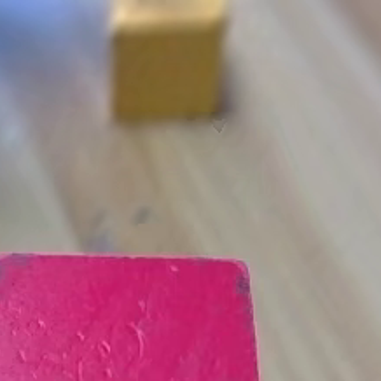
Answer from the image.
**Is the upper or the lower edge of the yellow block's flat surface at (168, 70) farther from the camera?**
The lower edge

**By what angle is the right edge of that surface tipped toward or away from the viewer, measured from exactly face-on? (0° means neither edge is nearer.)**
9 degrees away from the viewer

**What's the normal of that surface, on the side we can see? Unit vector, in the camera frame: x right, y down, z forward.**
[0.15, 0.59, -0.80]

